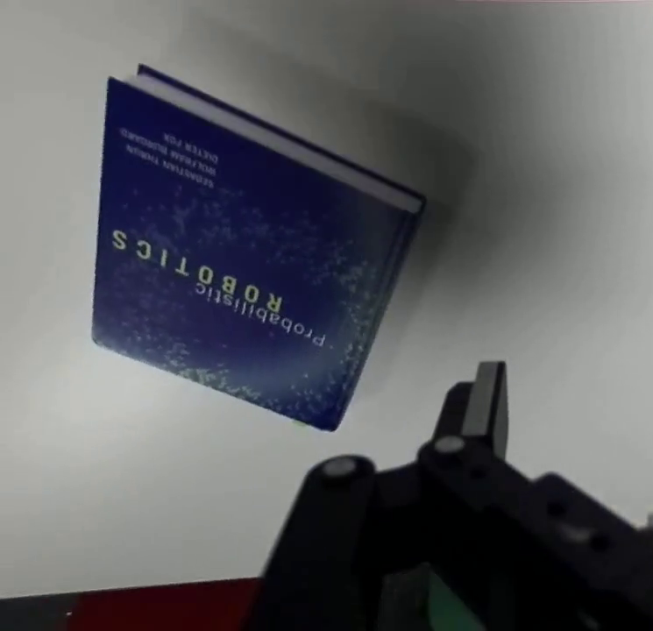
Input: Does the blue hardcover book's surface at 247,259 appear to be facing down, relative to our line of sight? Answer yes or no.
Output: Yes.
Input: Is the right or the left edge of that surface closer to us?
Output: The right edge.
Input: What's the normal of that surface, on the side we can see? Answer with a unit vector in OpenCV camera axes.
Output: x=-0.36, y=0.52, z=-0.77
